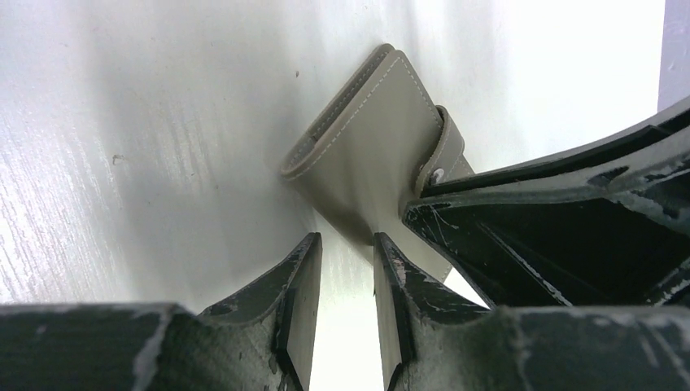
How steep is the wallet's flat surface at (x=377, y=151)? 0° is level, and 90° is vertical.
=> 2 degrees
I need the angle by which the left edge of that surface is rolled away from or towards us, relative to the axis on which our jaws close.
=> Towards us by 35 degrees
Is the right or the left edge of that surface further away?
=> The right edge
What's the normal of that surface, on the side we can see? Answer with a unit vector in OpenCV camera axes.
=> (0.56, 0.14, -0.82)
